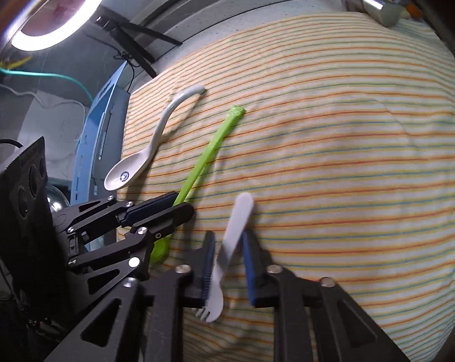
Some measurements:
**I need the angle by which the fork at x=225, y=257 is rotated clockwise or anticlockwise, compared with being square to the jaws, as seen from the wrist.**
Clockwise by 15 degrees

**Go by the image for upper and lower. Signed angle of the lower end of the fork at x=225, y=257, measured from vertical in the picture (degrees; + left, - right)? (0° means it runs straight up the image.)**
16

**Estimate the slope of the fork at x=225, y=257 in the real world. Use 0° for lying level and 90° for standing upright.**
1 degree

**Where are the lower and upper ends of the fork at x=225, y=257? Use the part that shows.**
x=206, y=322 and x=243, y=191

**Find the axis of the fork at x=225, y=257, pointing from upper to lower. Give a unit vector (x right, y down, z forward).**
[-0.25, 0.97, -0.05]

